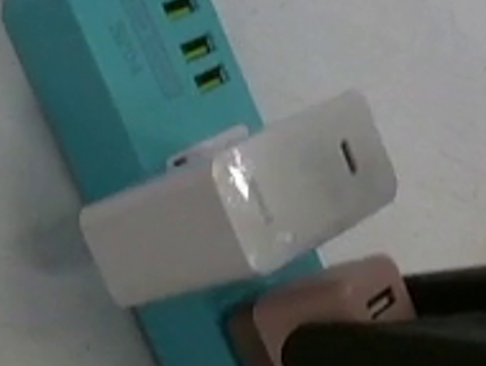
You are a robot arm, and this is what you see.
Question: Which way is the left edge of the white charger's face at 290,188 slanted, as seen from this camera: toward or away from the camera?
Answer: toward

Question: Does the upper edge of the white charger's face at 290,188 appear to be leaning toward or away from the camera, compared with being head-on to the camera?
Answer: away

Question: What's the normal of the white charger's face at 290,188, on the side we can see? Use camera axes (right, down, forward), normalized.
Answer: x=0.62, y=-0.14, z=-0.77

